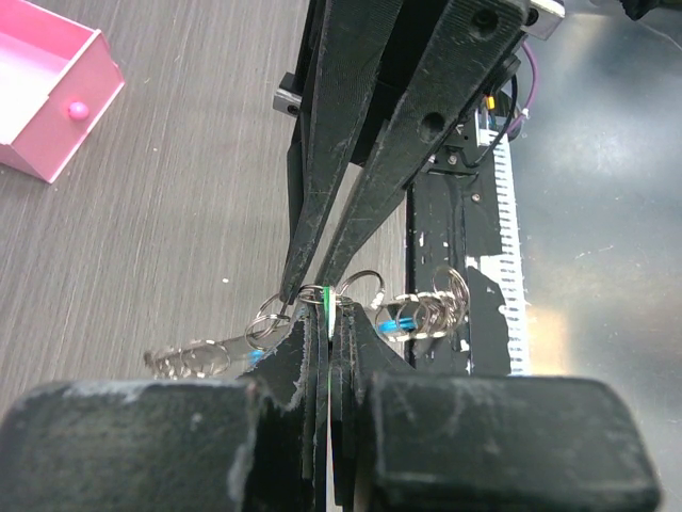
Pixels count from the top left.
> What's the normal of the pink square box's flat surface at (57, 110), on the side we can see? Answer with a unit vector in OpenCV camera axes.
(0.92, 0.39, 0.03)
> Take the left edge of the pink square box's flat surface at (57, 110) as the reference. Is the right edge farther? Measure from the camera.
Yes.
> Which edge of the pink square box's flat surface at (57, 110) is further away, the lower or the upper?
Lower.
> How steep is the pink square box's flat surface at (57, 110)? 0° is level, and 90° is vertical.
88°.
